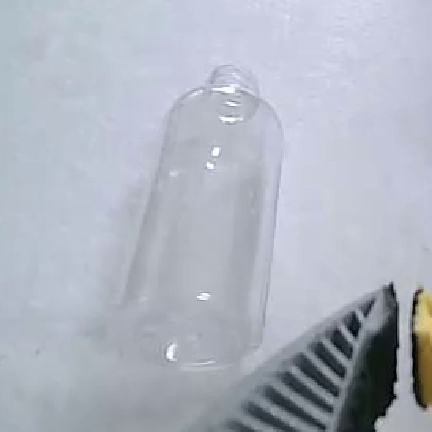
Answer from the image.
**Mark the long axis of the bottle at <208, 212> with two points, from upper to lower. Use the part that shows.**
<233, 66> and <181, 366>

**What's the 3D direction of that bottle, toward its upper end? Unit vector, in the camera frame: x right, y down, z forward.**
x=0.11, y=-0.78, z=0.61

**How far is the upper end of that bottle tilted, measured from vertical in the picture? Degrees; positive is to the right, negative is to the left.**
10

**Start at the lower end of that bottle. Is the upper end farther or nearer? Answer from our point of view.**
farther

